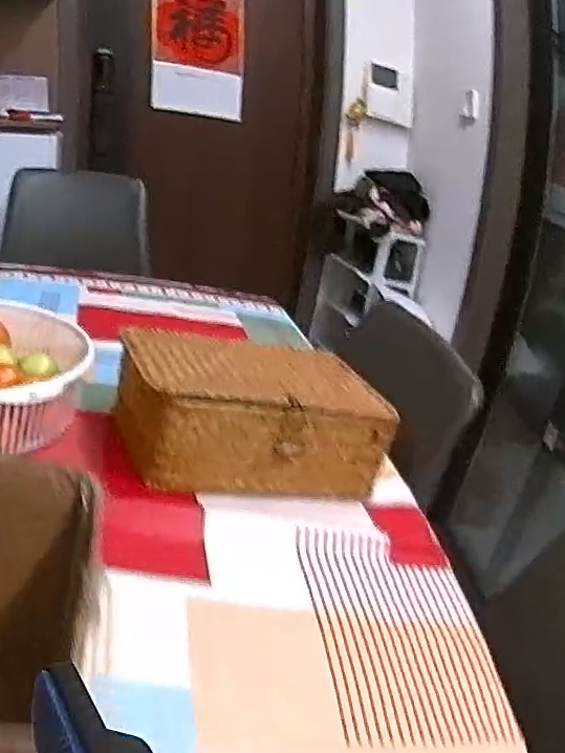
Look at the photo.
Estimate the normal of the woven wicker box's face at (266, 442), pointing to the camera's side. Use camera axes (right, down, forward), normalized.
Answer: (0.41, 0.37, -0.83)
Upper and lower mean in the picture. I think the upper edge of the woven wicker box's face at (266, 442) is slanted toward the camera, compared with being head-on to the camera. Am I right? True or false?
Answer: true
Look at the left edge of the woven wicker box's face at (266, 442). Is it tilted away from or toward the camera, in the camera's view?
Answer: toward
